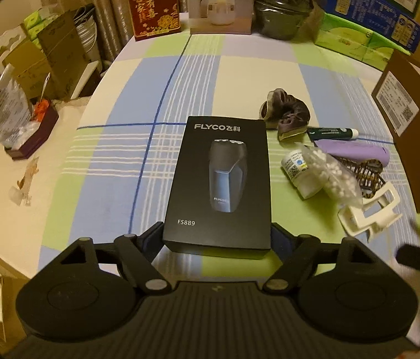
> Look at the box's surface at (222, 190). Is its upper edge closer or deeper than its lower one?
Deeper
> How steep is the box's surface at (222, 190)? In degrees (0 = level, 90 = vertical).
6°
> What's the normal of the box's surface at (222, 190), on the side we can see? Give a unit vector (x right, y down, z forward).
(-0.03, -0.53, -0.85)
